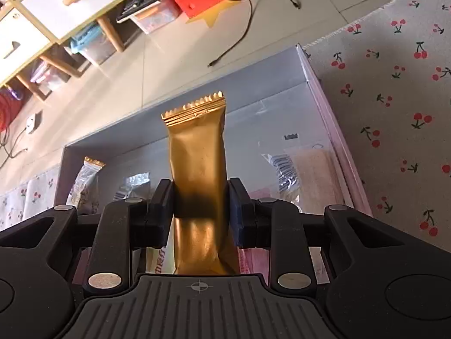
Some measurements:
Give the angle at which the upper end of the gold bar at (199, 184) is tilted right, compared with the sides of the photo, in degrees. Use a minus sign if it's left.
-2
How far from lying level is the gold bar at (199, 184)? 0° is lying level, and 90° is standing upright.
12°
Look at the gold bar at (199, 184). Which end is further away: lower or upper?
Upper
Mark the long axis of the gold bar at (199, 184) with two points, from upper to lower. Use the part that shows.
(197, 92) and (202, 276)
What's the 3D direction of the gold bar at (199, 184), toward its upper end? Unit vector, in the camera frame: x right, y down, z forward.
x=-0.05, y=-0.98, z=0.21
